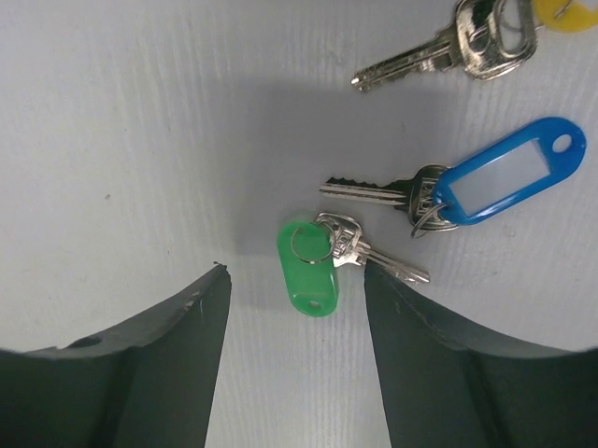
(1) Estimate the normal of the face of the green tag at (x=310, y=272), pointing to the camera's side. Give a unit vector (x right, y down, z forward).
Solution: (-0.21, 0.45, -0.87)
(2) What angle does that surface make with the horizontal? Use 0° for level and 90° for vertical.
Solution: 2 degrees
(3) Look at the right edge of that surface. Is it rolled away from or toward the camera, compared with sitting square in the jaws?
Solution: Toward
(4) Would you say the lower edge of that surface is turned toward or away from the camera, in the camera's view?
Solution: Away
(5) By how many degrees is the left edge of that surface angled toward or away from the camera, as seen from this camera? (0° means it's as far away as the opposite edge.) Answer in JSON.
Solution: {"direction": "away", "degrees": 13}
